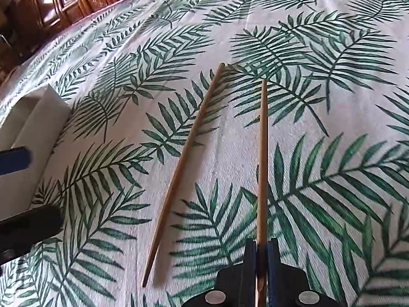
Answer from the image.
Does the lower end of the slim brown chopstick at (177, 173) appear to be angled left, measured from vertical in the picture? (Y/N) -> Y
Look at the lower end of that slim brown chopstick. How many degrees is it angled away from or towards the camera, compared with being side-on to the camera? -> towards the camera by 29°
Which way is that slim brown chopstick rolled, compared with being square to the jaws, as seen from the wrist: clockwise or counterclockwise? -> clockwise
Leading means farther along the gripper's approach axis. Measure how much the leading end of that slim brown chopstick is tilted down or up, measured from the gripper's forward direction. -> up by 49°
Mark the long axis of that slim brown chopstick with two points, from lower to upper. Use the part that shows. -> (143, 287) and (223, 63)
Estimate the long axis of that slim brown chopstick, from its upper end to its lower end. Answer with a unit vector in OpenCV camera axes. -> [-0.28, 0.83, -0.48]
